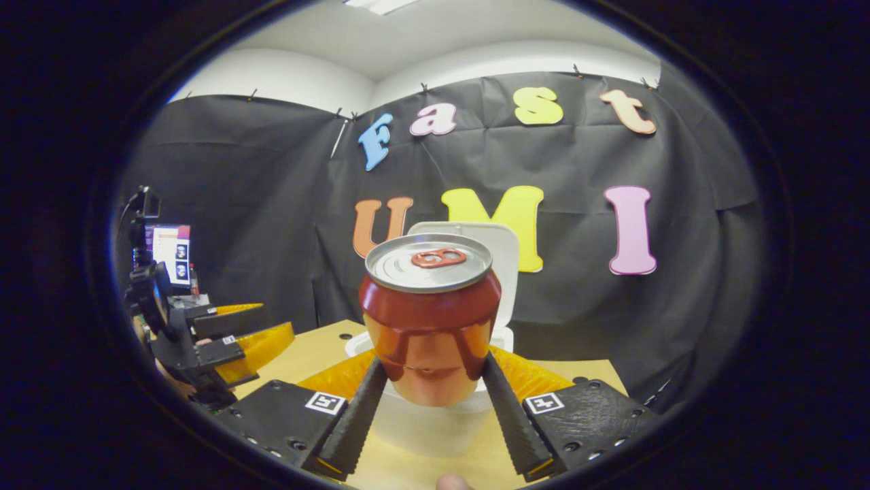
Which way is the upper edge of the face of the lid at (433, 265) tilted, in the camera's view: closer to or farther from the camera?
Farther

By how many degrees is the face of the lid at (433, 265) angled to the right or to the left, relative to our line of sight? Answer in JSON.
{"direction": "left", "degrees": 3}

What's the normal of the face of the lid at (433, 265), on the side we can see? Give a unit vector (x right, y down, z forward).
x=-0.02, y=-0.88, z=-0.47

